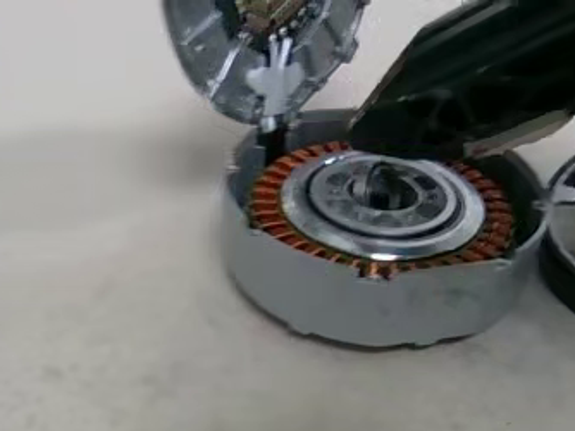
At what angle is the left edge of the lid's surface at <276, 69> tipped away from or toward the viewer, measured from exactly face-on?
44 degrees toward

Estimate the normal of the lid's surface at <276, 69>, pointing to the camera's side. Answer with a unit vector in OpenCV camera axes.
x=0.71, y=0.08, z=-0.70

